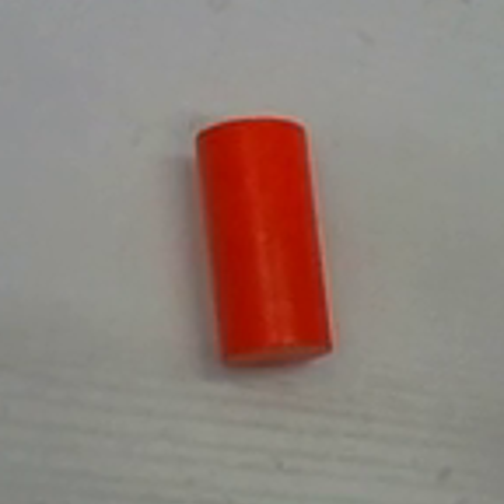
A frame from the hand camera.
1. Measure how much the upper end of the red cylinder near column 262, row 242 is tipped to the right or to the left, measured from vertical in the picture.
8° left.
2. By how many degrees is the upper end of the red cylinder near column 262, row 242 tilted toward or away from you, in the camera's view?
13° away.
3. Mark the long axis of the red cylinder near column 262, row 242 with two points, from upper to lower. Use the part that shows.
column 245, row 120 and column 279, row 362
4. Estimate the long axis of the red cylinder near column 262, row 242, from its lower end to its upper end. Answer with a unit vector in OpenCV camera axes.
x=-0.12, y=-0.97, z=0.23
